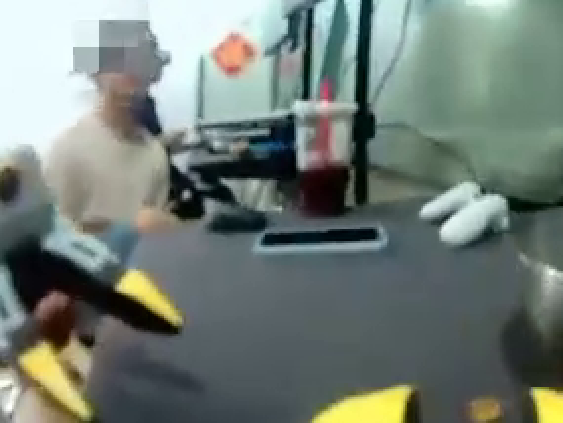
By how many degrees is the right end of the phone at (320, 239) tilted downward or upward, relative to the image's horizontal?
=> 2° upward
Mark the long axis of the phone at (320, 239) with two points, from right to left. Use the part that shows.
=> (386, 237) and (255, 241)
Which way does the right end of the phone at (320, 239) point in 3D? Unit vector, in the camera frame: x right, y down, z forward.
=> (0.98, -0.03, -0.21)
